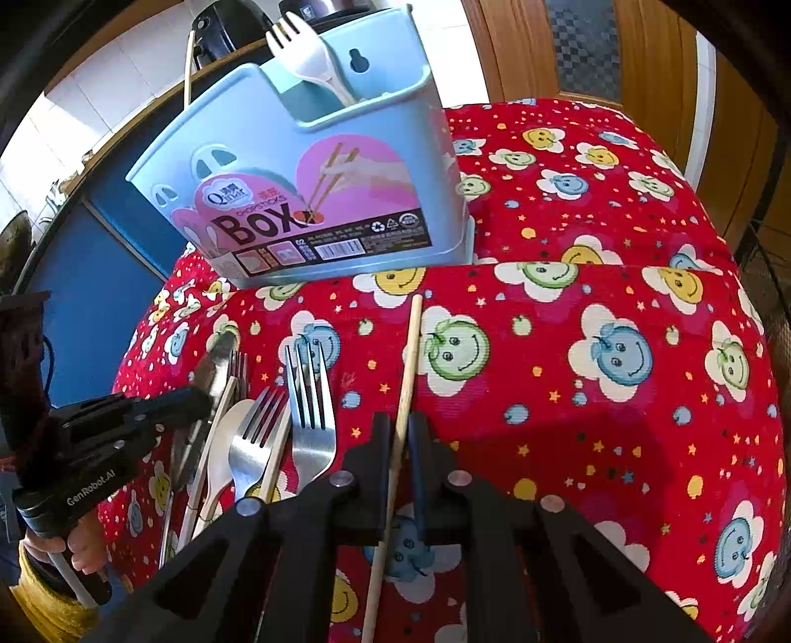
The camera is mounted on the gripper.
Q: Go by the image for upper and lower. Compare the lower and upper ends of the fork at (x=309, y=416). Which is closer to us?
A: lower
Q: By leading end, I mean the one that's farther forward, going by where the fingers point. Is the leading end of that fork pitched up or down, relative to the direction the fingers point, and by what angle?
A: 49 deg up
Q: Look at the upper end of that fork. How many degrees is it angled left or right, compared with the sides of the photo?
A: 3 deg left
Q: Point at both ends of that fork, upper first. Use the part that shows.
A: (x=307, y=340) and (x=315, y=492)
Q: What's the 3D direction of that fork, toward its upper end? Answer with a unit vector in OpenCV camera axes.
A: [-0.13, -0.85, 0.50]
